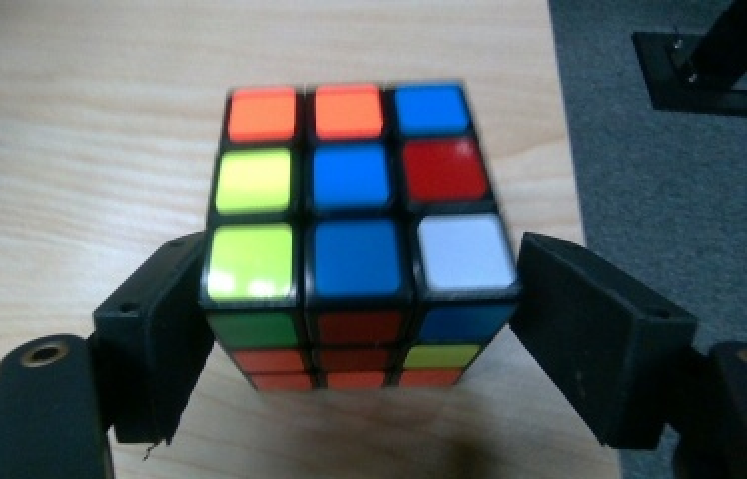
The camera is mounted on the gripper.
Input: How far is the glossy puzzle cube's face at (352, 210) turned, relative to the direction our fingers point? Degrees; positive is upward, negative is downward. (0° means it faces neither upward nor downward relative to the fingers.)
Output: 45
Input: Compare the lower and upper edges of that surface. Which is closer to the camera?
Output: lower
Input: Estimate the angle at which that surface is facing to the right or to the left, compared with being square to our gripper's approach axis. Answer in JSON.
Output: {"direction": "left", "degrees": 5}
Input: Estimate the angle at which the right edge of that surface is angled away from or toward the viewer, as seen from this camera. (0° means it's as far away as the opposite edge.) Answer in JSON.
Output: {"direction": "none", "degrees": 0}
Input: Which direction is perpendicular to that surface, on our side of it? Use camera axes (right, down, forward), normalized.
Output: [0.05, -0.46, -0.89]
